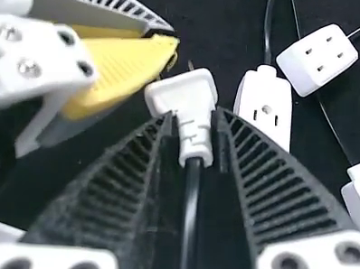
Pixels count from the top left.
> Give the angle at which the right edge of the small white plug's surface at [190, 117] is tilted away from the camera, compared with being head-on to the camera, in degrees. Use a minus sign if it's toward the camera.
-12
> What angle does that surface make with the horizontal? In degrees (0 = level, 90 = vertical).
33 deg
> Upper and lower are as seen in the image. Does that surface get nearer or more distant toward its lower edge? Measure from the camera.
nearer
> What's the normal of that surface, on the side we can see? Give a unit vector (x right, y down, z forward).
(-0.17, -0.67, -0.72)
